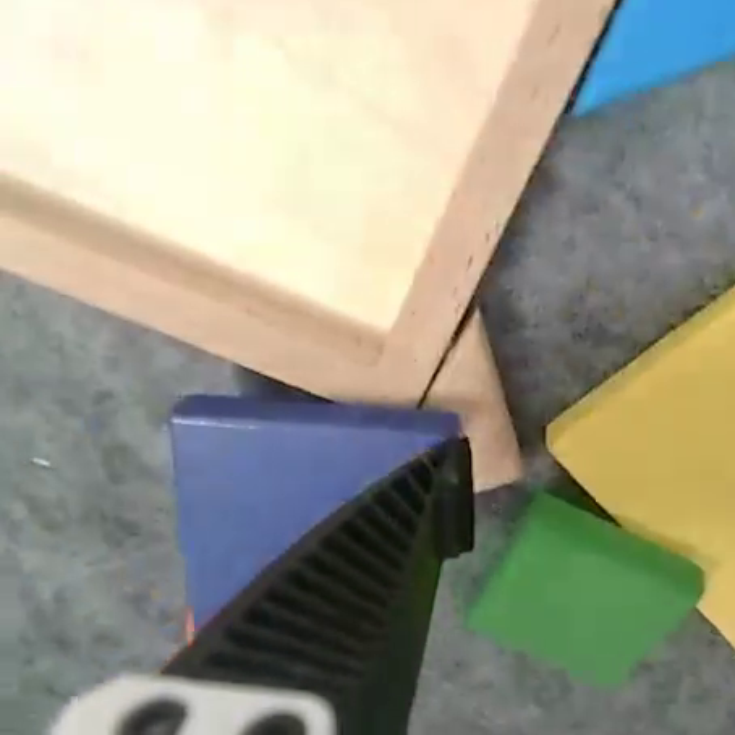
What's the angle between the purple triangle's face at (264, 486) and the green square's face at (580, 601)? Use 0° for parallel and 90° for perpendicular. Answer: 5°
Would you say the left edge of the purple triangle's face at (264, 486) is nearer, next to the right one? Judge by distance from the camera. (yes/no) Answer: no
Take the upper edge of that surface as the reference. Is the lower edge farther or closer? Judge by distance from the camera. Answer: farther
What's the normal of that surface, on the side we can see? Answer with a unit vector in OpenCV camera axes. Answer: [-0.21, 0.36, -0.91]
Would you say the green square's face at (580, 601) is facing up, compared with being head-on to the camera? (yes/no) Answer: no
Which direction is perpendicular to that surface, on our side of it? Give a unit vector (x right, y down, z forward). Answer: [-0.21, 0.44, -0.87]
